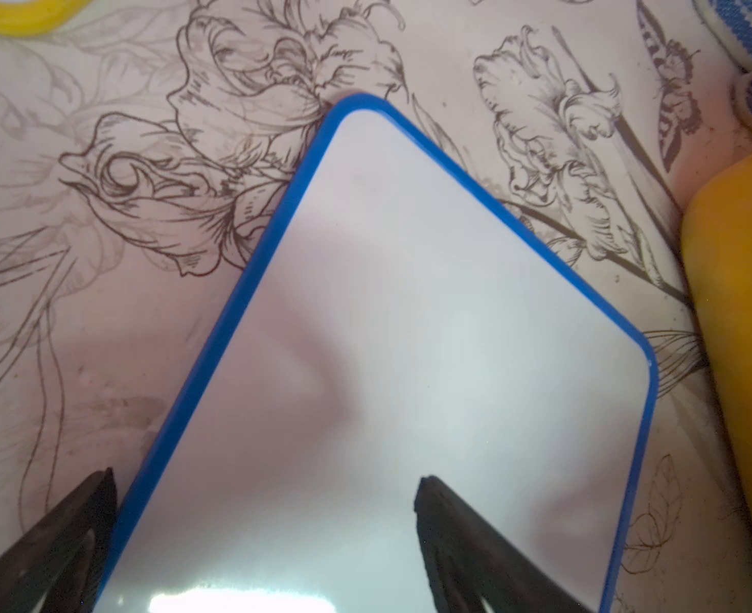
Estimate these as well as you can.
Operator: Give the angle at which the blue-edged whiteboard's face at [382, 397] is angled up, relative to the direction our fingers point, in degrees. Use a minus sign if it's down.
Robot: 30
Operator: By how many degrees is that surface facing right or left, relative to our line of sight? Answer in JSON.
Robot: {"direction": "right", "degrees": 37}
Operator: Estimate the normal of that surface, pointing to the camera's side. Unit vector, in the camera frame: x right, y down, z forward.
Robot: x=0.58, y=-0.04, z=-0.81
